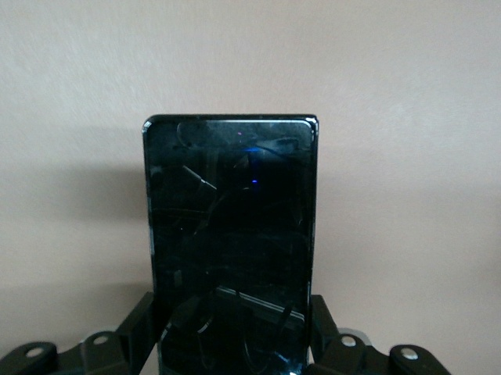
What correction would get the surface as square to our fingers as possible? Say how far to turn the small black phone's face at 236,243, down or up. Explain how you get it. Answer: Normal (right, down, forward): x=-0.04, y=0.16, z=-0.99
Fingers: x=0.01, y=-0.08, z=1.00
Result: Turn it up by 5 degrees
